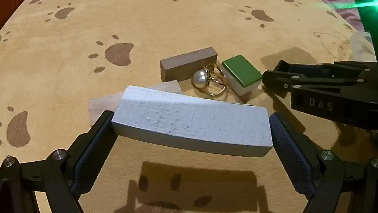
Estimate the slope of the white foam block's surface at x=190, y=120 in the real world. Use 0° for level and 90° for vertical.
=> 0°.
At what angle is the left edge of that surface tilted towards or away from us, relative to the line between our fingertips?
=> 4° towards us.
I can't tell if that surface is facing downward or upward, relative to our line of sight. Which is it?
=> Upward.
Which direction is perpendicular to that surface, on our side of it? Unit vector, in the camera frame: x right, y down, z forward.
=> x=0.07, y=-0.56, z=-0.83
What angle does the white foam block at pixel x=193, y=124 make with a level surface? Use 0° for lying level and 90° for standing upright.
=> 0°.
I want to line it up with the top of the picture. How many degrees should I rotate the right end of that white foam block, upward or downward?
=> Turn it 9° upward.
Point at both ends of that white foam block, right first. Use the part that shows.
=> x=273, y=133 and x=114, y=108
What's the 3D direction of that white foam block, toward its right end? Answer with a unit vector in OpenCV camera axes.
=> x=0.99, y=0.16, z=-0.03
